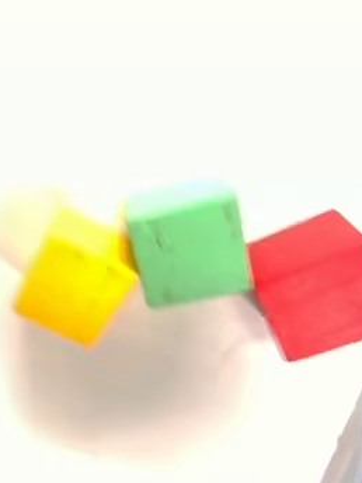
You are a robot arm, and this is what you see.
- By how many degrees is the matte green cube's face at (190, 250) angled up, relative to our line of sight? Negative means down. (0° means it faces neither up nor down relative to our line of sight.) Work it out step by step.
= Normal (right, down, forward): (0.11, 0.34, -0.94)
Result: -21
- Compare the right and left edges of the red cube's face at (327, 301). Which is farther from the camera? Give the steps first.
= Normal (right, down, forward): (0.11, 0.30, -0.95)
Result: the right edge
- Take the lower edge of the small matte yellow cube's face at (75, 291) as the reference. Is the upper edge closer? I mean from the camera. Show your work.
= Normal (right, down, forward): (0.11, 0.34, -0.93)
Result: yep
